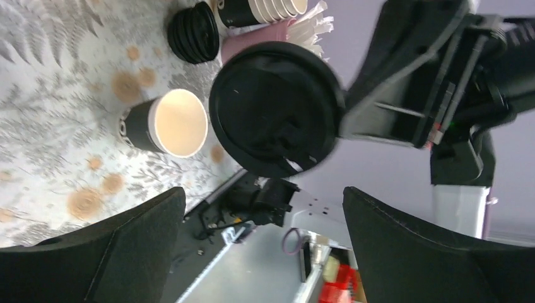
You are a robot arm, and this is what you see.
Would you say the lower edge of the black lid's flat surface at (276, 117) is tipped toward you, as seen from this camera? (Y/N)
N

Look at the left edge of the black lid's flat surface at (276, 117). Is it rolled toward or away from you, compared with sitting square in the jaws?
Away from me.

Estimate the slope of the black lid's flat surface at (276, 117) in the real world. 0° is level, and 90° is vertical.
81°.

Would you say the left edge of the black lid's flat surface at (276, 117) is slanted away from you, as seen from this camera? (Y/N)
Y

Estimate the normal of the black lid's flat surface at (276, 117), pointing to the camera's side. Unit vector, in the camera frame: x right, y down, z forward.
(-0.35, 0.43, -0.83)

